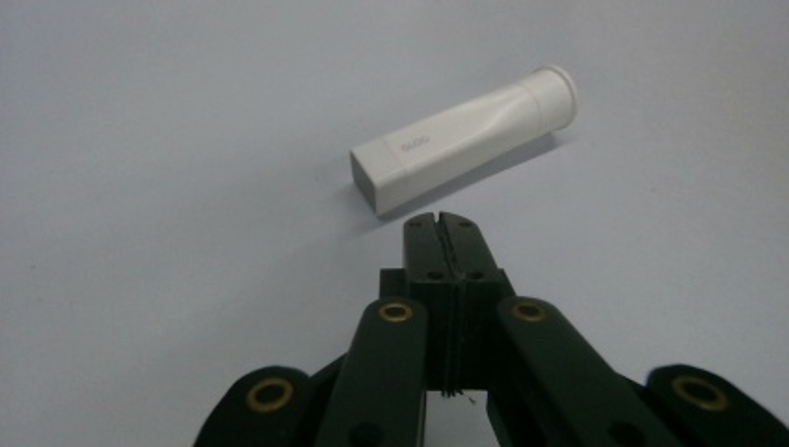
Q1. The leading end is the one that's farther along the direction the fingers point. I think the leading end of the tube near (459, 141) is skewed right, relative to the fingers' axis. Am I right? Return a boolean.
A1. true

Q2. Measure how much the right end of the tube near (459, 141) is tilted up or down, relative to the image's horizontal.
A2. 24° up

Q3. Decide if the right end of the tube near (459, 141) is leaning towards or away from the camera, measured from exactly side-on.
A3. away from the camera

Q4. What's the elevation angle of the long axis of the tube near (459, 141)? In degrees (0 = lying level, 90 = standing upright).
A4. 3°

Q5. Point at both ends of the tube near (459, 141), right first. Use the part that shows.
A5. (575, 91) and (357, 187)

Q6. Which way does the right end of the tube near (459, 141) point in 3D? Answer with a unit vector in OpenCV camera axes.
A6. [0.87, -0.42, 0.25]

